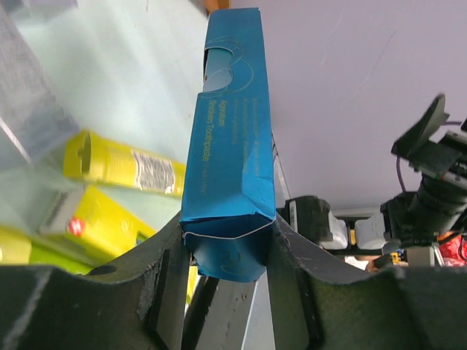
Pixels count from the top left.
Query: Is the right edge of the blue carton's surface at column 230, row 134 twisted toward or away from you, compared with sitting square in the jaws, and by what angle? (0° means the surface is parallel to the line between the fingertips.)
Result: 2° toward
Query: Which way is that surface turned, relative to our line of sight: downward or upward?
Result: up
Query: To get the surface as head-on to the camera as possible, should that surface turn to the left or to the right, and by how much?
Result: turn it 4° right
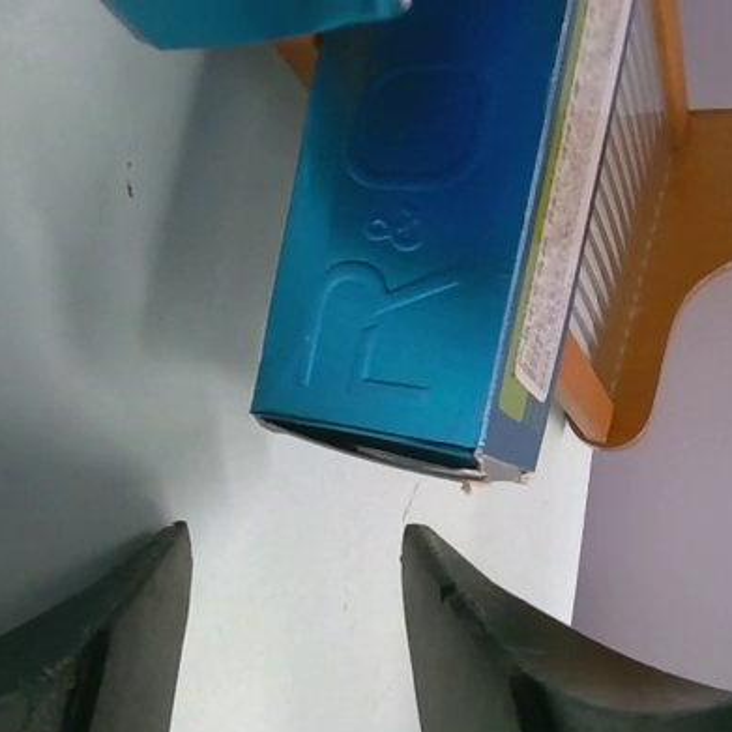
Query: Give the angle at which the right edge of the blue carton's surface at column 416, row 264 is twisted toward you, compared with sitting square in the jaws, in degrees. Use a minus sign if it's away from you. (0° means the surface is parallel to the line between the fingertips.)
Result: 26
